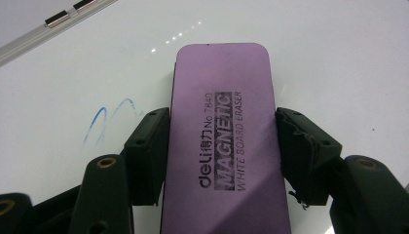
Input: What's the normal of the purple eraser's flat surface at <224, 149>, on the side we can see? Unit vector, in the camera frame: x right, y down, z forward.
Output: x=-0.03, y=-0.38, z=-0.92
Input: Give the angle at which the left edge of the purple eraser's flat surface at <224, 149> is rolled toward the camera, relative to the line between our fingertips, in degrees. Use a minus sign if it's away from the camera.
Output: -2
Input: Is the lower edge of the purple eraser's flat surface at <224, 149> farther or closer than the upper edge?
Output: closer
